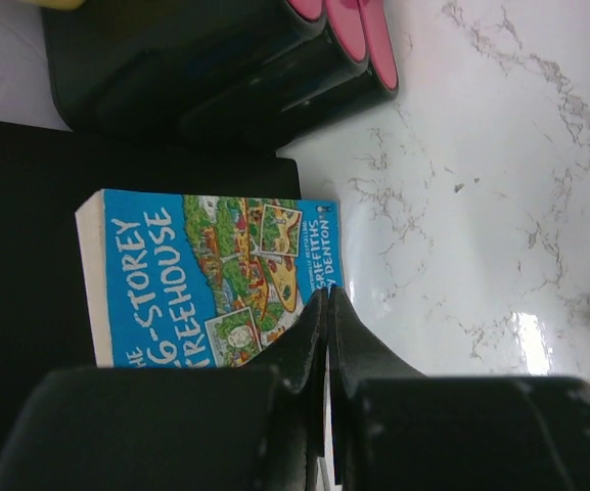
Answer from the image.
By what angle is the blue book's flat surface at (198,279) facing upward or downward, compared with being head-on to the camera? 3 deg up.
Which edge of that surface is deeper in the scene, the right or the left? Right.
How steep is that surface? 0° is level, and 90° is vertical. 77 deg.
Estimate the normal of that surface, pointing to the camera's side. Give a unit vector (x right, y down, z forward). x=0.66, y=-0.11, z=-0.75
